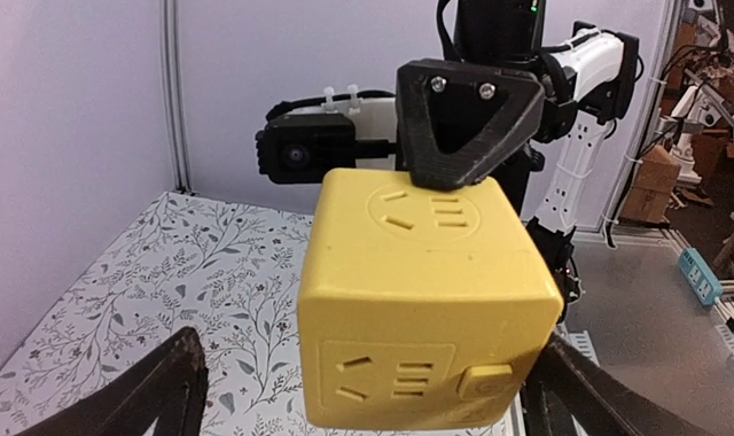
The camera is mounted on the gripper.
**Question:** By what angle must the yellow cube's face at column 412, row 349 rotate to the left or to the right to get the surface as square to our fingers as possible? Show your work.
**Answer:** Normal (right, down, forward): (-0.03, 0.50, -0.87)
Fingers: (0.00, -0.56, 0.83)
Result: turn it to the right by 2°

